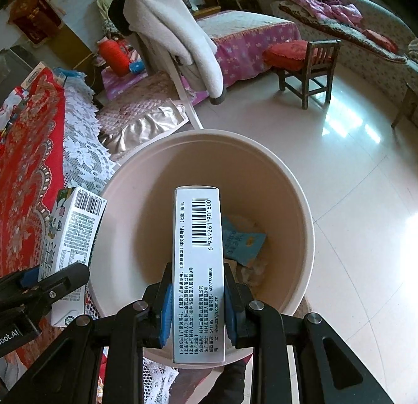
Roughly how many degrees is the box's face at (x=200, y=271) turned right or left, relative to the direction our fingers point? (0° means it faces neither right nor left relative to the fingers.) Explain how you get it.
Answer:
Normal (right, down, forward): (0.05, -0.45, -0.89)
Fingers: (-0.08, -0.16, 0.98)
Result: Left by 2 degrees.
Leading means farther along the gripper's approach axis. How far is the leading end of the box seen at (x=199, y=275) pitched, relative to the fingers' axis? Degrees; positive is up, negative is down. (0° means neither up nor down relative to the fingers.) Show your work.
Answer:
Ends: upper (x=195, y=185); lower (x=201, y=363)
Axis, lower to upper (right, down, forward): (-0.06, -0.89, 0.44)
Fingers: (-0.08, -0.16, 0.98)
Result: 54
